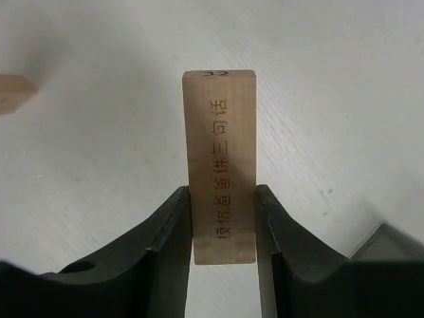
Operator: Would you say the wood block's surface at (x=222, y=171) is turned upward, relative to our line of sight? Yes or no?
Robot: No
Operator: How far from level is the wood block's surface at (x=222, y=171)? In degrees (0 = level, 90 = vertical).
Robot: 9°
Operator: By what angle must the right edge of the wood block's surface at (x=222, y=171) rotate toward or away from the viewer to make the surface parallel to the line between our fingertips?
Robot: Turn it 3° toward the viewer
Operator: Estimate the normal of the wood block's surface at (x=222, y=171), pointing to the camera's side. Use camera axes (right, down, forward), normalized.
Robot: x=-0.01, y=0.32, z=-0.95
